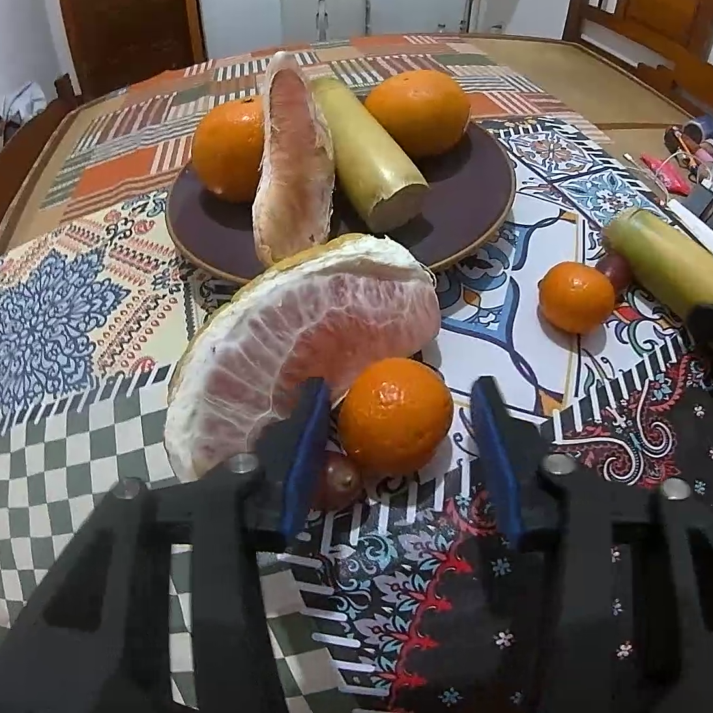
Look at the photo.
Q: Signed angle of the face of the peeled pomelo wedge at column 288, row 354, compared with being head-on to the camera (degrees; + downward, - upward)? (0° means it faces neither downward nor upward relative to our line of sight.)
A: 4
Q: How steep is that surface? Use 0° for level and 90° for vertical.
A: 41 degrees
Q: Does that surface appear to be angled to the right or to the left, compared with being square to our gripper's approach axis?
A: to the right
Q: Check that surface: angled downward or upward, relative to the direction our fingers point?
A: upward
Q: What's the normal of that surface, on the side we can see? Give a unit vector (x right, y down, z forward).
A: (0.25, 0.06, -0.97)
